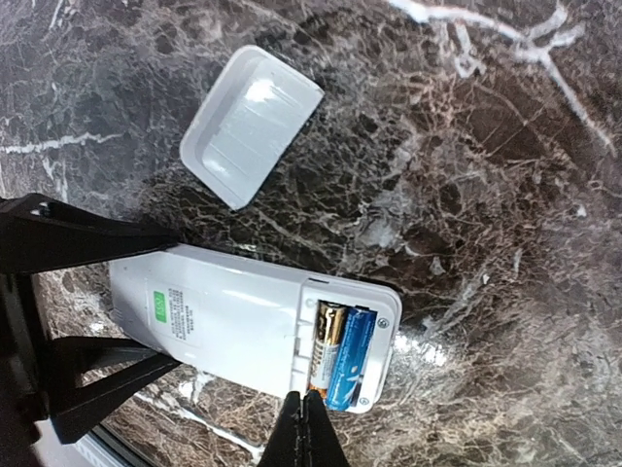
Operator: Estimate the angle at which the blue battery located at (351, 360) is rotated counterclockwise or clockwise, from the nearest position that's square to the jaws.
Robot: clockwise by 13°
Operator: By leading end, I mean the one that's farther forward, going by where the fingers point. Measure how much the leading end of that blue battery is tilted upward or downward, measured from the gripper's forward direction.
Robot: upward by 71°
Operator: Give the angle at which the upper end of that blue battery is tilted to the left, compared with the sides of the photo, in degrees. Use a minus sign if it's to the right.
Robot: -16
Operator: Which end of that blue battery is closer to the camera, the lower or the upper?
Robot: the upper end
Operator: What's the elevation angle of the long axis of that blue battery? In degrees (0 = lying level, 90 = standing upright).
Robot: 9°
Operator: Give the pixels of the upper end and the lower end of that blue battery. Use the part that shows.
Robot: (364, 309) and (335, 410)
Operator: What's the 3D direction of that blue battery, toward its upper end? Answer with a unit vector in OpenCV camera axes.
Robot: x=0.20, y=-0.97, z=-0.10
